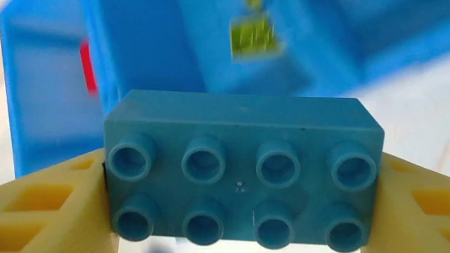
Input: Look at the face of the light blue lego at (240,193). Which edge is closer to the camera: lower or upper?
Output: Upper.
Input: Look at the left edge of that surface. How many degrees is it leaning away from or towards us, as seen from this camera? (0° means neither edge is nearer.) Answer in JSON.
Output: {"direction": "away", "degrees": 2}
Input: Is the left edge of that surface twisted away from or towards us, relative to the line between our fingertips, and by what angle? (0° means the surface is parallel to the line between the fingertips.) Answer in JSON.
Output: {"direction": "away", "degrees": 2}
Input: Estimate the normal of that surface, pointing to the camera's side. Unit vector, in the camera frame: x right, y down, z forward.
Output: [-0.07, 0.46, -0.89]
